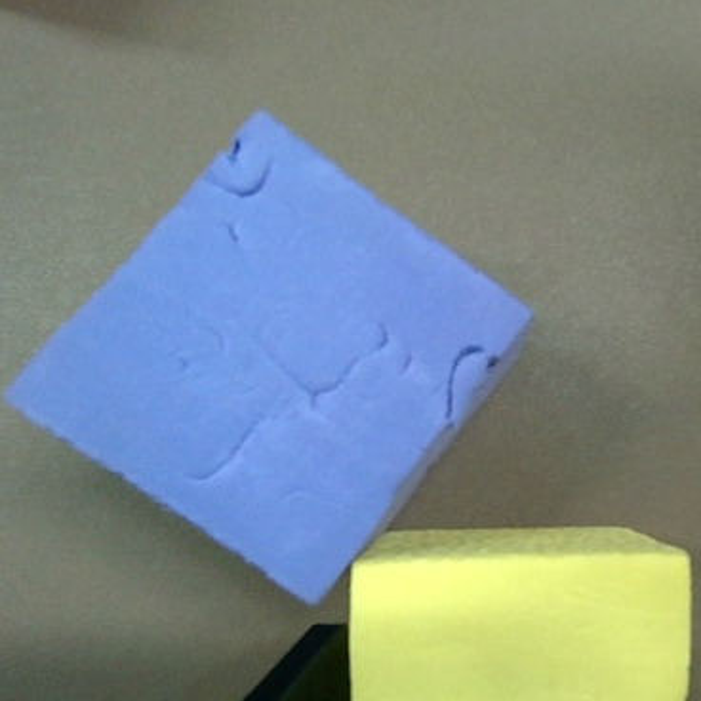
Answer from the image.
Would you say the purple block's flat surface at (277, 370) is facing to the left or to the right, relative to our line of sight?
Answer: left
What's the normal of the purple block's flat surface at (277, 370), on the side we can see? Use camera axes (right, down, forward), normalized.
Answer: (-0.14, -0.16, -0.98)
